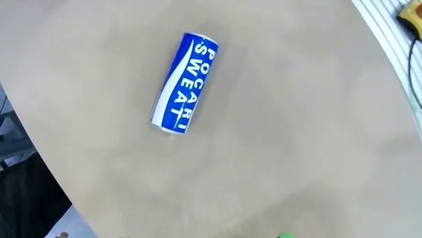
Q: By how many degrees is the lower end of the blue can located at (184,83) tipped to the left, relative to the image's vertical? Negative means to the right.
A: 20
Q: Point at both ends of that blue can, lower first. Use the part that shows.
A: (167,131) and (202,35)
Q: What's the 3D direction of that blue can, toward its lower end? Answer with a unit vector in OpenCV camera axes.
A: x=-0.35, y=0.93, z=0.09
